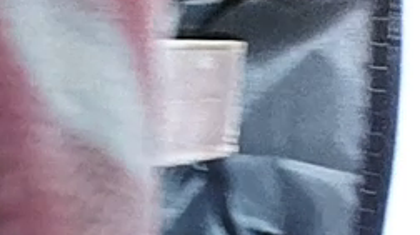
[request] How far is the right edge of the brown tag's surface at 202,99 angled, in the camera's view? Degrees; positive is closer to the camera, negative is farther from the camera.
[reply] -40
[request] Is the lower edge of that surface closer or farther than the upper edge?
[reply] Farther
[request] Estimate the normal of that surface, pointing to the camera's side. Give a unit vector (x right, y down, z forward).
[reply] (0.63, 0.24, -0.74)
